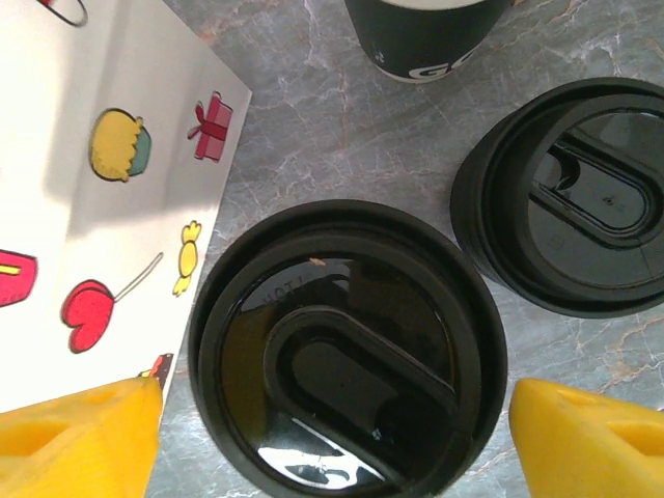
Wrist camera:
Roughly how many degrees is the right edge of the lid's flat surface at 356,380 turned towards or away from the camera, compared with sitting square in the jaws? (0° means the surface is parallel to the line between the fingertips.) Towards by 9 degrees.
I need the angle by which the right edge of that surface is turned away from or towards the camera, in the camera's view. Towards by 7 degrees.
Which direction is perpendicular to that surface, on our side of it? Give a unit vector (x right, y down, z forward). x=-0.17, y=0.02, z=-0.99
